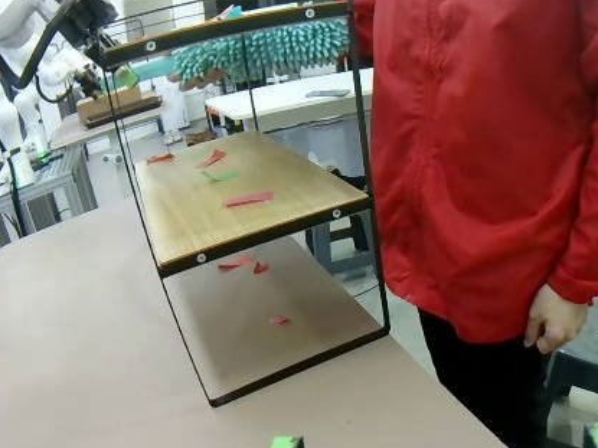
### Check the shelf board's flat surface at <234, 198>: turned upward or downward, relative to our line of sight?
Upward

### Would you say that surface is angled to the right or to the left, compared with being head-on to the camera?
To the left

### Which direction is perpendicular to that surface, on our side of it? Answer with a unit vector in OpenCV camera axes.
(-0.18, -0.90, -0.40)

